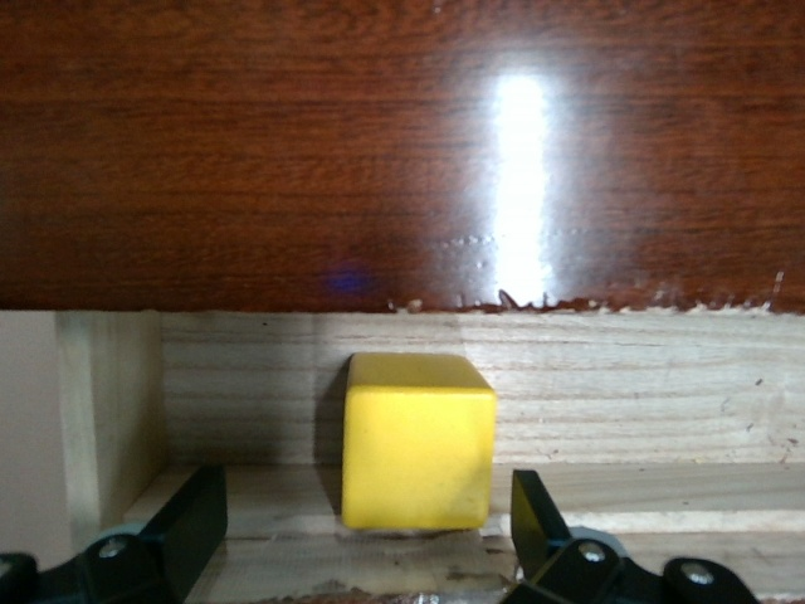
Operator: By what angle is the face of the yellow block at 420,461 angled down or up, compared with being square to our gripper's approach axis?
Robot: 1 deg up
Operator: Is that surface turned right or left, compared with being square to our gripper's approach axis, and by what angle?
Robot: 3 deg right
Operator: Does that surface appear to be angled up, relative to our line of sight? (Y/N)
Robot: N
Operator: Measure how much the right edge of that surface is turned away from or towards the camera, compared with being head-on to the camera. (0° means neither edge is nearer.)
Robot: 6 deg away from the camera
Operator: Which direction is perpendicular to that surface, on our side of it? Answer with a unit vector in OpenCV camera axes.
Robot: [0.06, 0.10, -0.99]
